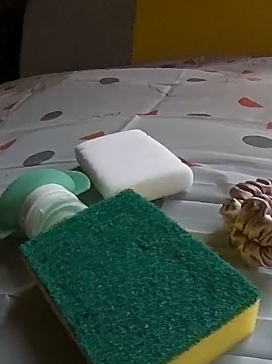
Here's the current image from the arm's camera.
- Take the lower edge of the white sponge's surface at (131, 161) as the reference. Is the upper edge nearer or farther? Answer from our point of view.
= Farther.
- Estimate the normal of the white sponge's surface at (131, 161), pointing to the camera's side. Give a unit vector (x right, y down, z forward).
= (-0.09, -0.85, -0.52)
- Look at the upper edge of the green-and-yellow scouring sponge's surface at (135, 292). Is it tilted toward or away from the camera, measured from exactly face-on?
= Away.
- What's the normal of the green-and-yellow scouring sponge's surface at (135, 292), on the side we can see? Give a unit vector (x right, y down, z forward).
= (-0.10, -0.86, -0.51)
